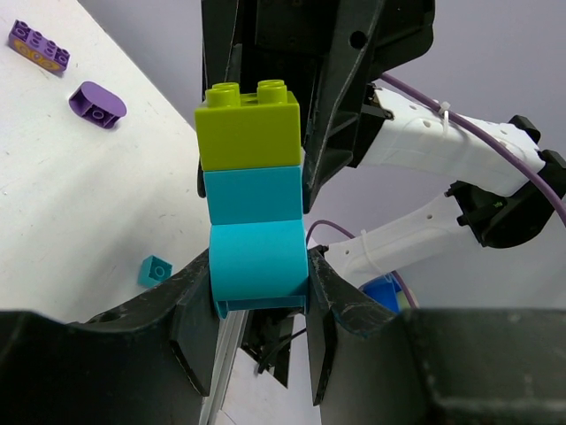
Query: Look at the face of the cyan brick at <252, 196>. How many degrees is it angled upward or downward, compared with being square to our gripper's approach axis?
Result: 23° up
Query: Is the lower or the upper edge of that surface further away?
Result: lower
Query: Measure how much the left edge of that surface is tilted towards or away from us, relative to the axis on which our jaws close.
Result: 2° towards
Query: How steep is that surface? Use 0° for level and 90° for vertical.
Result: 78°
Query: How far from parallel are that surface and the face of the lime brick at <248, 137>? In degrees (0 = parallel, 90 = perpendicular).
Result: 0°
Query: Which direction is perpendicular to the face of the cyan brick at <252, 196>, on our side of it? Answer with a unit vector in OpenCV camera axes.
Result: [0.04, 0.46, -0.89]
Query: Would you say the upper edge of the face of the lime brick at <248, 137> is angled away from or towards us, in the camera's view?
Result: towards
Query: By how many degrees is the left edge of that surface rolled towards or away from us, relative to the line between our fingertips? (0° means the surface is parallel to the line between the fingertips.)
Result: 2° towards
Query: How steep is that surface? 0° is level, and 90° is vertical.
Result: 78°
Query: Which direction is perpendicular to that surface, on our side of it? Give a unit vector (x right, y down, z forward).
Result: [0.04, 0.46, -0.89]
